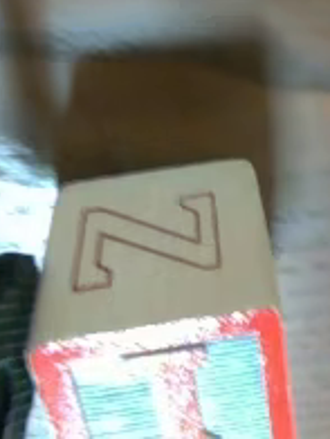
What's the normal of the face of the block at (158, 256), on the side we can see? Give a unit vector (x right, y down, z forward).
[-0.13, -0.70, -0.71]
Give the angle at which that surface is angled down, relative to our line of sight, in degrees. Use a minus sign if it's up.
-42
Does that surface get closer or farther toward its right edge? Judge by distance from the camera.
Closer.
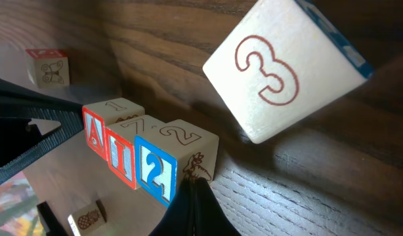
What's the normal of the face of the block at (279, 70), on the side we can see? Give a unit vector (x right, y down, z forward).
[-0.65, 0.25, -0.72]
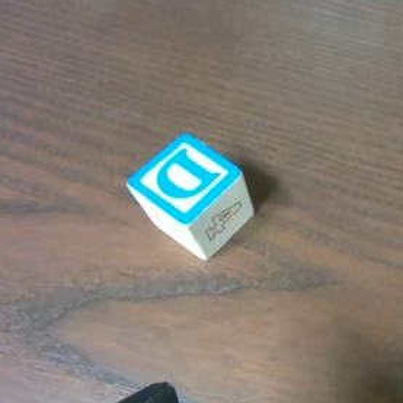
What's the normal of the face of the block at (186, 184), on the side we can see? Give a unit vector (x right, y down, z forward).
[-0.23, -0.48, -0.85]
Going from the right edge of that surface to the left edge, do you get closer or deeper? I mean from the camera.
Deeper.
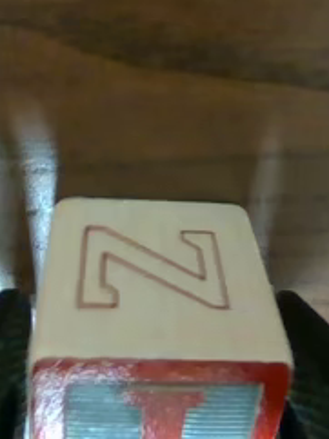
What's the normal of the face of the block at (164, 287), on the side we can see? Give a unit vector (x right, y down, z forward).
[0.11, -0.76, -0.64]
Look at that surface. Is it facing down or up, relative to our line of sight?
Up.
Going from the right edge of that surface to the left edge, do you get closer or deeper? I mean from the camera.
Closer.
